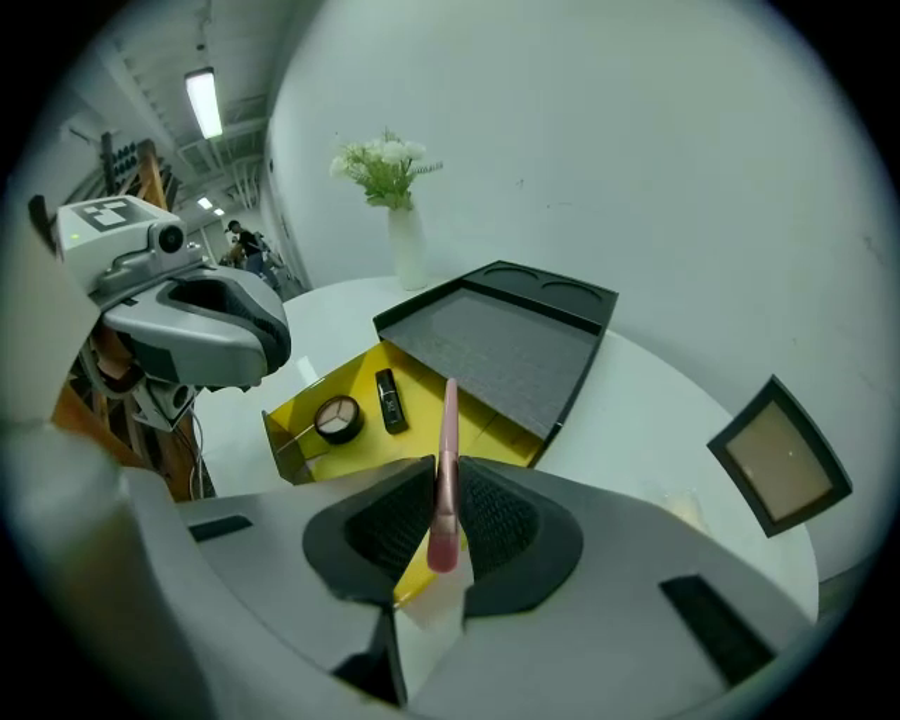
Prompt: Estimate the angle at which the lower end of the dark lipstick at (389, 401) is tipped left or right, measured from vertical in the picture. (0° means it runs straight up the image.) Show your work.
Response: Ends: lower (398, 433); upper (382, 369)
Result: Right by 14 degrees.

